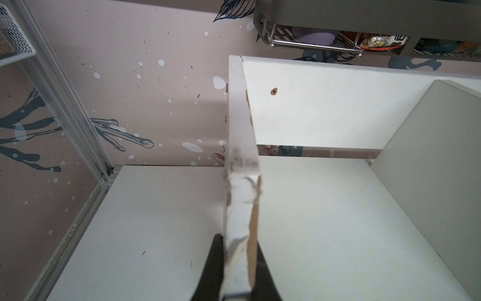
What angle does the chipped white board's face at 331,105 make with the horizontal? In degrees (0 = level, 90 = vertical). 89 degrees
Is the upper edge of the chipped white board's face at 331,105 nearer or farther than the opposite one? nearer
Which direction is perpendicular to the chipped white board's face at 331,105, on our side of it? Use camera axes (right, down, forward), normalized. x=0.07, y=0.66, z=-0.75
